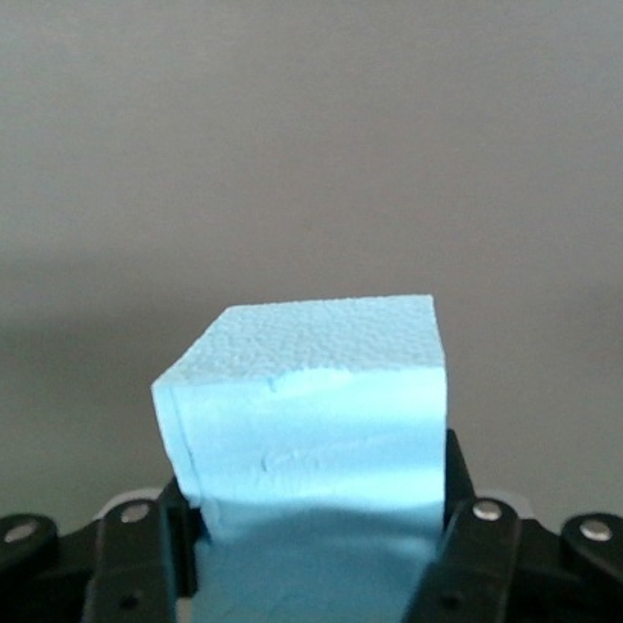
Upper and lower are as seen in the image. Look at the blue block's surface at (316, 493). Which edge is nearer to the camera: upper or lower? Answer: Upper.
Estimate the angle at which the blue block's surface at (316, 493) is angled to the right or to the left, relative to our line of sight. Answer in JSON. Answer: {"direction": "left", "degrees": 8}
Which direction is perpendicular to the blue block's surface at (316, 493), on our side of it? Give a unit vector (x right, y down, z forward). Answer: [-0.12, 0.28, -0.95]
